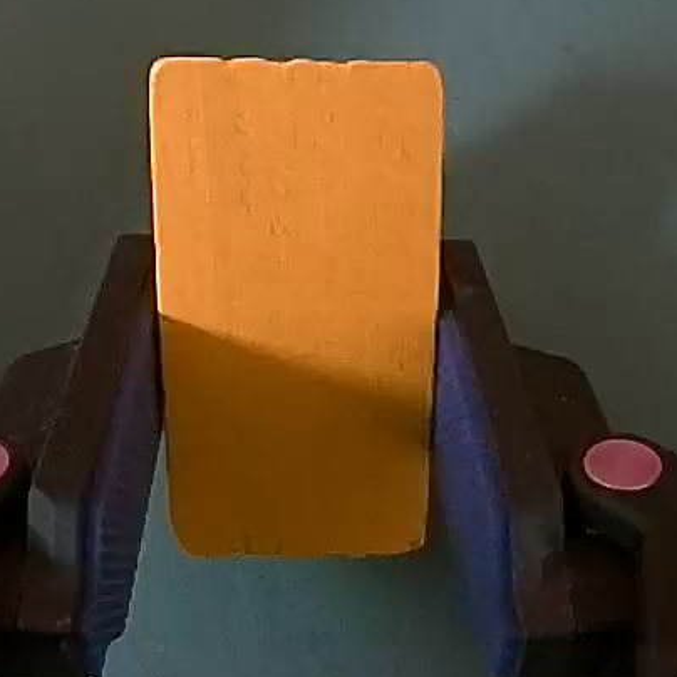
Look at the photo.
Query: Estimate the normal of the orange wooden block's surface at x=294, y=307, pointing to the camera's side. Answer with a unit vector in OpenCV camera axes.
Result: (0.06, 0.40, -0.91)
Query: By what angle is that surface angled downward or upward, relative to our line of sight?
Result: 22° down
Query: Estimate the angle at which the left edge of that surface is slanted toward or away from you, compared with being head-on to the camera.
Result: 1° toward
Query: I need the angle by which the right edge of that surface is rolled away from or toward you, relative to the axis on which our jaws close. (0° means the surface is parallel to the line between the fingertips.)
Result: 0°
